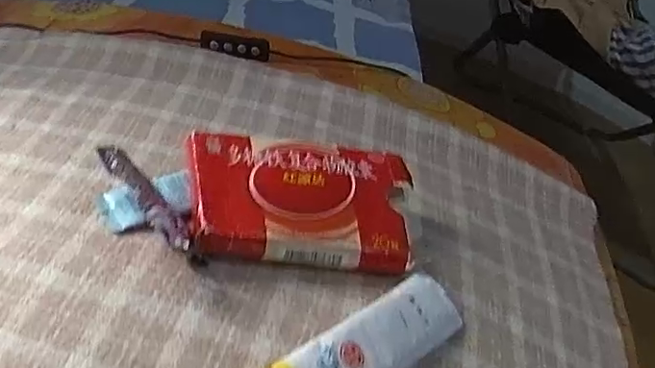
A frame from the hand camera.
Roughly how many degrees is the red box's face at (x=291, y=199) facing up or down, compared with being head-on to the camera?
39° up
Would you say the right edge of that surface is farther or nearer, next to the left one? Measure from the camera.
farther
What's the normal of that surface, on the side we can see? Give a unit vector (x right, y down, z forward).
[0.33, -0.62, -0.71]
